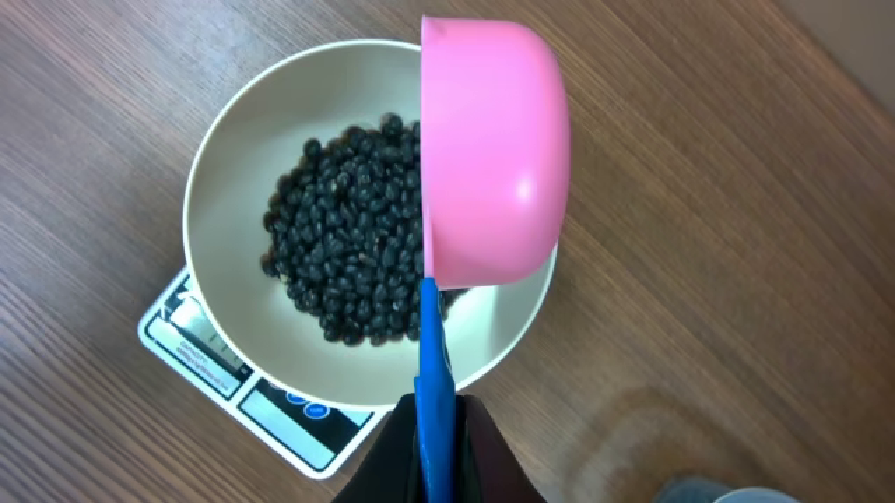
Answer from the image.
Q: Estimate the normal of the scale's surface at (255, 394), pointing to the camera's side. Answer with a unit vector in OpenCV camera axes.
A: [0.02, 0.07, -1.00]
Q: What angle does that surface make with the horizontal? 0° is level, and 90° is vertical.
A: 7°
